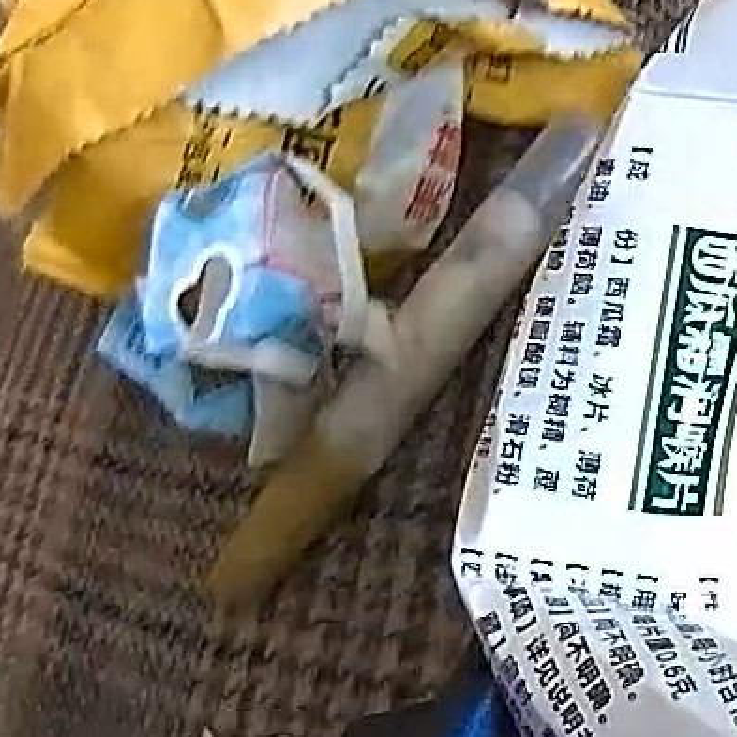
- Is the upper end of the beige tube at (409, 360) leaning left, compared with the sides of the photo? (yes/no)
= No
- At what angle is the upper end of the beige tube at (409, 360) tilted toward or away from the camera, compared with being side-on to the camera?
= 2° toward the camera
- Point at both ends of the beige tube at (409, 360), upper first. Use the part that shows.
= (603, 120) and (228, 609)
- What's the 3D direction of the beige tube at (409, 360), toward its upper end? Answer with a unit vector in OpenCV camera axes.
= (0.62, -0.78, -0.06)
